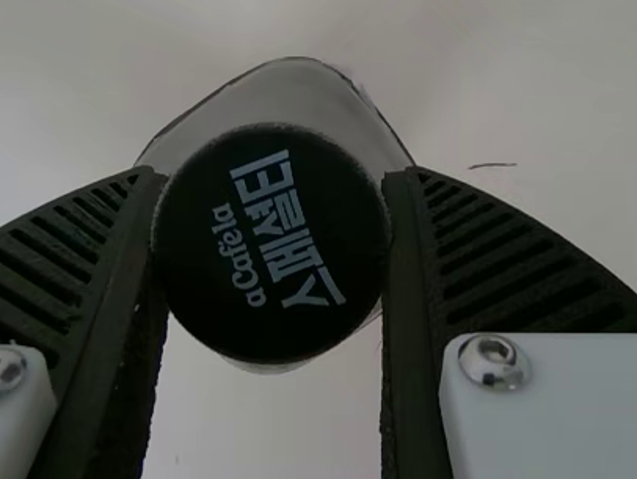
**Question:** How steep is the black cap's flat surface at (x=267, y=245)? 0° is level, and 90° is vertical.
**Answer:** 10 deg.

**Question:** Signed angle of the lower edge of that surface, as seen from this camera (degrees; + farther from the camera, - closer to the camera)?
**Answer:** 16

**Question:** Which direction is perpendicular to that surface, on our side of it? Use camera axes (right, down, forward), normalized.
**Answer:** x=0.03, y=0.26, z=-0.97

